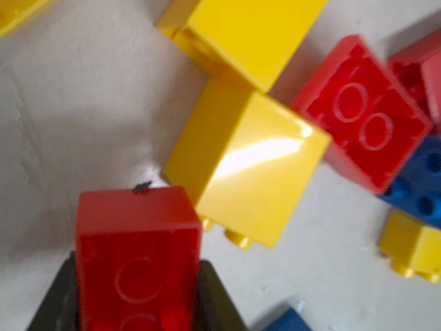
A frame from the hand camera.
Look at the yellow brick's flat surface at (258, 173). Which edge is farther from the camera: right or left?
the right edge
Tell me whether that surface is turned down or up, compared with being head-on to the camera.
down
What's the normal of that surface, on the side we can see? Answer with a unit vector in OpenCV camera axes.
[0.42, 0.31, -0.85]
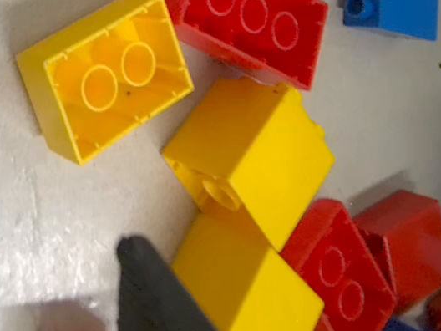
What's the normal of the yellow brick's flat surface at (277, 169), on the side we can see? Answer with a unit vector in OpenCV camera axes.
[0.70, 0.19, -0.69]
